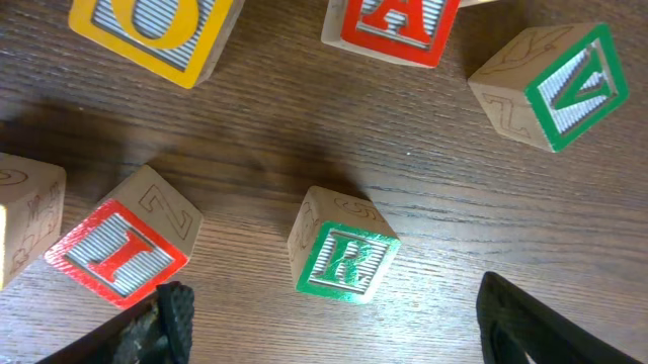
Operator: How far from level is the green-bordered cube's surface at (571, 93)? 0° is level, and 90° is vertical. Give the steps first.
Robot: Normal (right, down, forward): (0.18, 0.37, -0.91)
Up: (0.17, 0.37, -0.91)
Result: 1°
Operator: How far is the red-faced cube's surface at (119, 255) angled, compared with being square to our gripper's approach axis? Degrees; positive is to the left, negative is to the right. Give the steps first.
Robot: Normal (right, down, forward): (0.18, 0.36, -0.91)
Fingers: (0.01, -0.44, 0.90)
Result: -11
